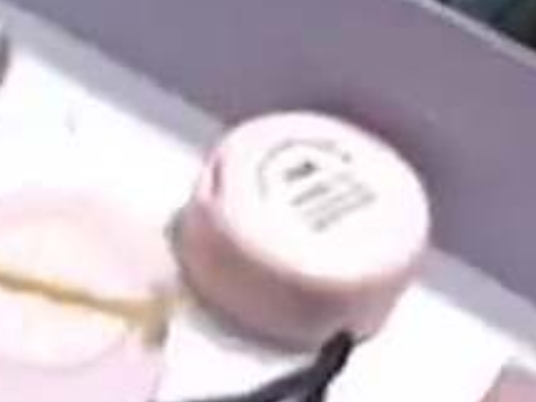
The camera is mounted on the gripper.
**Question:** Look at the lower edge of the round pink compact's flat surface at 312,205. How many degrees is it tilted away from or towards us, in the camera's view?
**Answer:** 43 degrees towards

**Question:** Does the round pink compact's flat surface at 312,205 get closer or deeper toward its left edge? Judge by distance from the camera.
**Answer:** closer

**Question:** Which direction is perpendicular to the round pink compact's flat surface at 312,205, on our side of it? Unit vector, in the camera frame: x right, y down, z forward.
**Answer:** (0.19, -0.66, -0.72)

